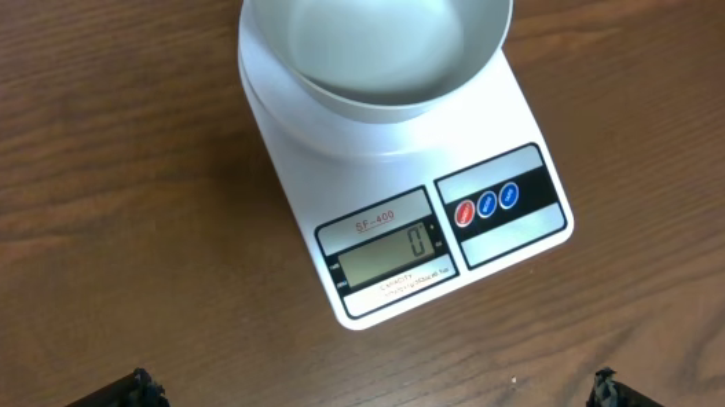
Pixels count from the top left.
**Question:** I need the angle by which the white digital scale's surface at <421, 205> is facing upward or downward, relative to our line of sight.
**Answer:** 8° up

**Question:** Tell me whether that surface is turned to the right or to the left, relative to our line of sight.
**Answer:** right

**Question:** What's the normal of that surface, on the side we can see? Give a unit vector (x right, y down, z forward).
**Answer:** (0.10, -0.14, -0.99)

